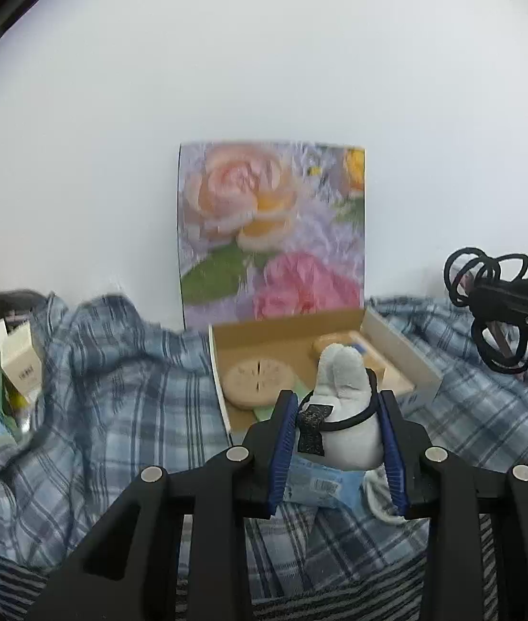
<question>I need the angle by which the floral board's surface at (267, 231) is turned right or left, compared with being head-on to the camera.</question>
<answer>8 degrees right</answer>
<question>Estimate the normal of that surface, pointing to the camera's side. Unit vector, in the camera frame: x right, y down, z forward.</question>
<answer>[0.14, 0.20, -0.97]</answer>
